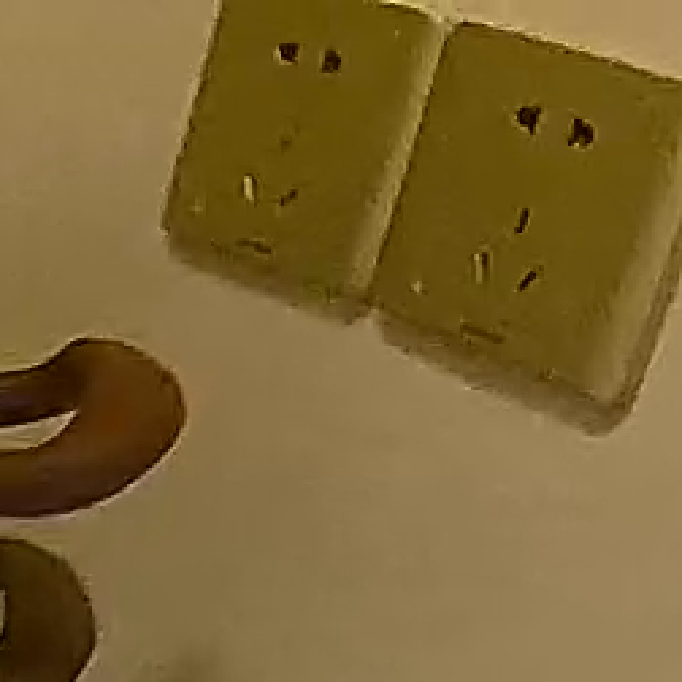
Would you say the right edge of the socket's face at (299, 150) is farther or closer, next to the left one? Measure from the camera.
Closer
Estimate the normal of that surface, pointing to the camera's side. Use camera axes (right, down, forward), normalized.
[-0.69, -0.15, -0.70]
